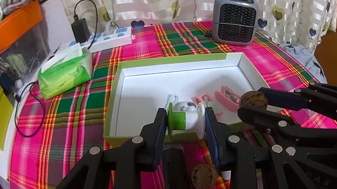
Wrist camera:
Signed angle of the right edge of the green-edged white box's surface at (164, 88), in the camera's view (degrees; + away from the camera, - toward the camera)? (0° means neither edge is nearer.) -6
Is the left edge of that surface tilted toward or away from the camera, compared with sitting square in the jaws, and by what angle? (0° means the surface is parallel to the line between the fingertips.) 1 degree toward
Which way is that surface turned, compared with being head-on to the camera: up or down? up
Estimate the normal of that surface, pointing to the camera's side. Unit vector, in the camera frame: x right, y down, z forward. x=-0.06, y=-0.65, z=-0.76
